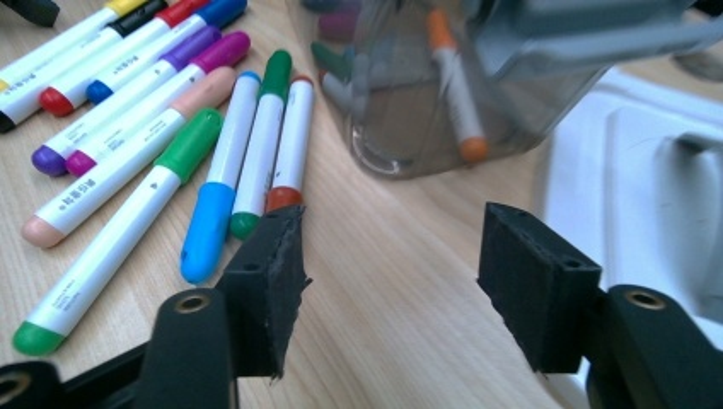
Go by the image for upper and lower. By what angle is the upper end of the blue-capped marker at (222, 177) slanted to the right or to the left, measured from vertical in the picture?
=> 16 deg to the right
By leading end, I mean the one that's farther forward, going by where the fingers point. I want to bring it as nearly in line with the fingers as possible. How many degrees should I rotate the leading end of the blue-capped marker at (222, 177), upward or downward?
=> Turn it 39 deg downward
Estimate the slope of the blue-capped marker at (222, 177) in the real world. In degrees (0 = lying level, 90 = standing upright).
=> 1 deg
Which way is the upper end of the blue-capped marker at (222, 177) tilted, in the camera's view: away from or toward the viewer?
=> Away from the viewer
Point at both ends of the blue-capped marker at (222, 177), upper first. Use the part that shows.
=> (252, 72) and (192, 283)
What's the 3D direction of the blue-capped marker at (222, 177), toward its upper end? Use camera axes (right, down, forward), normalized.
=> (0.01, -0.83, 0.56)
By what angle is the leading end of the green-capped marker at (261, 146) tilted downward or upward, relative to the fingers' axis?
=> 40 deg upward
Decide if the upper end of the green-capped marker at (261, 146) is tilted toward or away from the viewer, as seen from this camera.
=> Away from the viewer
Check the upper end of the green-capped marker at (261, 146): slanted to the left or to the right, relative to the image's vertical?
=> To the right
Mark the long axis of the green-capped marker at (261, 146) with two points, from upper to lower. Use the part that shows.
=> (285, 50) and (240, 239)
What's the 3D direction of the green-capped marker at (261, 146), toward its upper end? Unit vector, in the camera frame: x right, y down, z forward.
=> (0.03, -0.83, 0.55)
